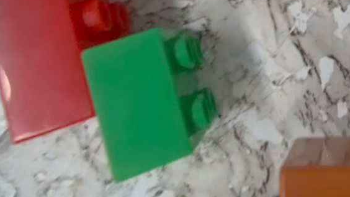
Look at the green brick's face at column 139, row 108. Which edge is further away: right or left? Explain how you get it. Normal (right, down, forward): (-0.18, 0.13, -0.98)
Result: Left
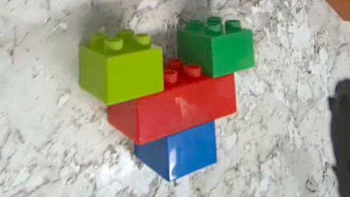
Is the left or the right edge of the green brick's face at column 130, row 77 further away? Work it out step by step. Normal (right, down, forward): (0.57, 0.22, -0.79)
Result: Right
